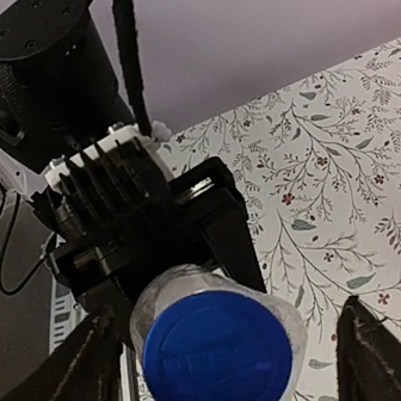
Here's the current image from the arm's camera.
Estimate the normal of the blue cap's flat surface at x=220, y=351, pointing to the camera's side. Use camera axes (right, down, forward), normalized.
x=-0.10, y=-0.12, z=-0.99

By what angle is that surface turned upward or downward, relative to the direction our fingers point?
44° upward

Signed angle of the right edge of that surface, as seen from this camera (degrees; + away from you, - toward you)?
-3

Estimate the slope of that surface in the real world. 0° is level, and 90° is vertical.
34°

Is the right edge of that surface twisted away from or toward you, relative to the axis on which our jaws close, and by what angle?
2° toward me

